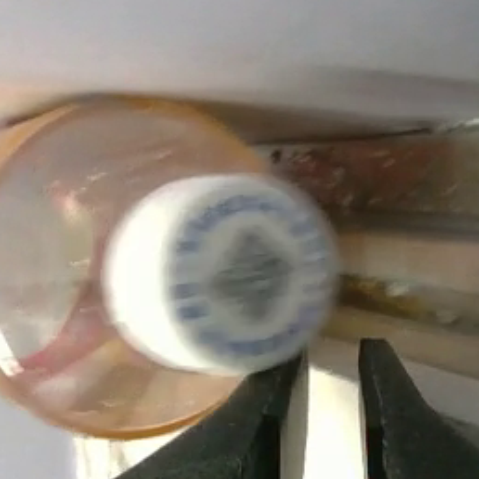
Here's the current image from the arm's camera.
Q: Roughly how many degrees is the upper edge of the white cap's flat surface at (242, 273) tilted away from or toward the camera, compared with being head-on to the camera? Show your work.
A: Normal (right, down, forward): (0.31, -0.05, -0.95)
Result: Away by 1°
